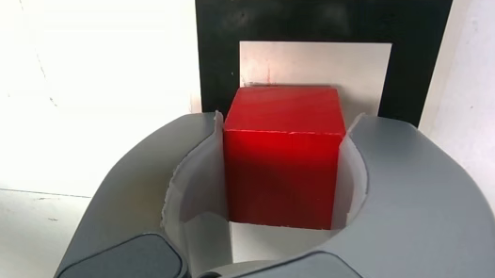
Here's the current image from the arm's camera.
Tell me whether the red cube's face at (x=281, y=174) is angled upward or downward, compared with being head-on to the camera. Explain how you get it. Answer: Normal (right, down, forward): x=-0.16, y=0.37, z=-0.92
Result: down
